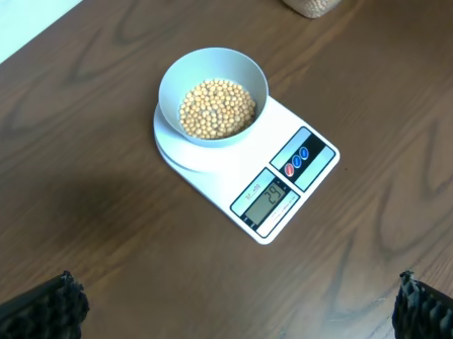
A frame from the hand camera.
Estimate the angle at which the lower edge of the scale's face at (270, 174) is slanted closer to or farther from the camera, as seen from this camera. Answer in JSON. {"direction": "closer", "degrees": 16}
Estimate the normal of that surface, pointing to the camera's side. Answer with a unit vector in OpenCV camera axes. (0.02, -0.29, -0.96)
